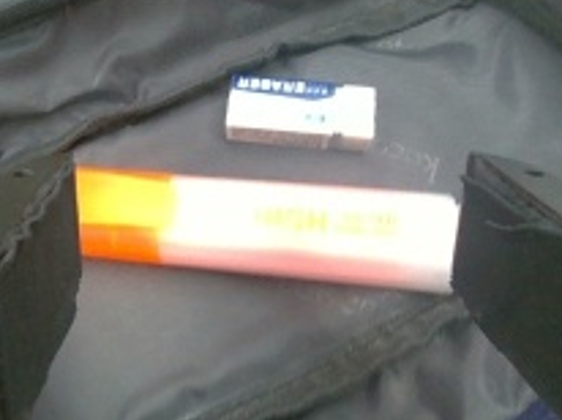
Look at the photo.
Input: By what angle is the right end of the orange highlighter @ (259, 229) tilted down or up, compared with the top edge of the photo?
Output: 5° down.
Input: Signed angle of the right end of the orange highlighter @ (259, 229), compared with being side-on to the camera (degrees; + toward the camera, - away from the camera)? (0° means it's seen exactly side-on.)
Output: 3
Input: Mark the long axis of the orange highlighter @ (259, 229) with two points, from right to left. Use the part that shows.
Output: (455, 245) and (72, 212)
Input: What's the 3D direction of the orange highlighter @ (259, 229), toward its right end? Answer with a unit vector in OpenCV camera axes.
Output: [1.00, 0.08, -0.01]
